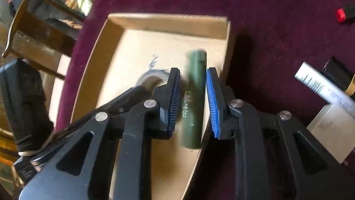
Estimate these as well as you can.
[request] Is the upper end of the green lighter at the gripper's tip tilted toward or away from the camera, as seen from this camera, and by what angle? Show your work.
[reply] Ends: upper <198, 49>; lower <190, 149>
Axis, lower to upper (right, down, forward): x=0.11, y=-0.99, z=0.02
Result: 2° away from the camera
